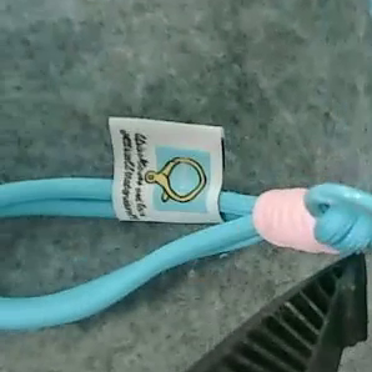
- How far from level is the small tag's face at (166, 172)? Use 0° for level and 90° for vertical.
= 1 degree.
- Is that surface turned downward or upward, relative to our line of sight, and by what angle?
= Up by 10 degrees.
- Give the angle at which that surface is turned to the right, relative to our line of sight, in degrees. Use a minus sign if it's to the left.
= -7
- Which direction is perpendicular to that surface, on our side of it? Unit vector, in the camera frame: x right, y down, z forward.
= [-0.10, -0.15, -0.98]
